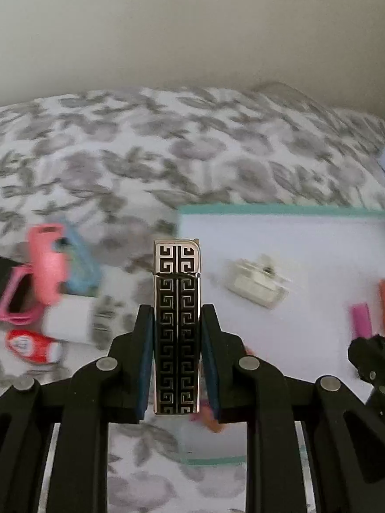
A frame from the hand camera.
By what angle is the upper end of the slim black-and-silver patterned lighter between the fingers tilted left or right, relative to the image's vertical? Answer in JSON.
{"direction": "left", "degrees": 1}
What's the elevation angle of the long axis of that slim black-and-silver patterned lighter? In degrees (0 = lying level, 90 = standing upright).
16 deg.
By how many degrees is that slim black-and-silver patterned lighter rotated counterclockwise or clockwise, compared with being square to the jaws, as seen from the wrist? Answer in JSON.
{"direction": "counterclockwise", "degrees": 1}
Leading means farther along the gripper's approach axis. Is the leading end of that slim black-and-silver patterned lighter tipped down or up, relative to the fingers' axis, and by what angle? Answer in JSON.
{"direction": "up", "degrees": 64}
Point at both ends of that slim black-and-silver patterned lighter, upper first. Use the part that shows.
x=176, y=239 and x=178, y=415
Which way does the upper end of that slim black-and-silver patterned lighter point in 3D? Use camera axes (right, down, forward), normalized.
[-0.02, -0.99, 0.13]
